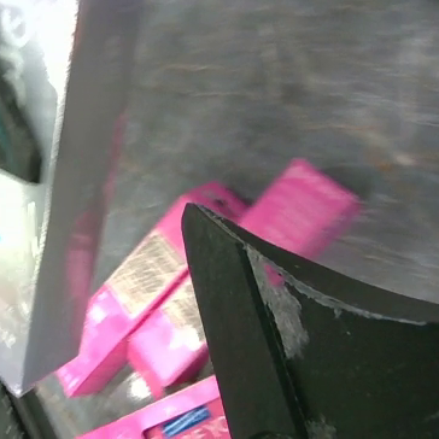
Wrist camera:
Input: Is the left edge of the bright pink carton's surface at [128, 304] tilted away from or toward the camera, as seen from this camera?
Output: Away
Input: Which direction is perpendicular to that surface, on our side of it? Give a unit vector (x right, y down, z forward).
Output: (-0.35, -0.19, -0.92)
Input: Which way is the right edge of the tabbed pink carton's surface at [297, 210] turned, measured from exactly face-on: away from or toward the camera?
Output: Toward
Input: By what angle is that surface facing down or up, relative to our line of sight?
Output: Up by 13°
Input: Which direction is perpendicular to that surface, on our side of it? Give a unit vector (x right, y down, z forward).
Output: (-0.34, -0.21, -0.92)
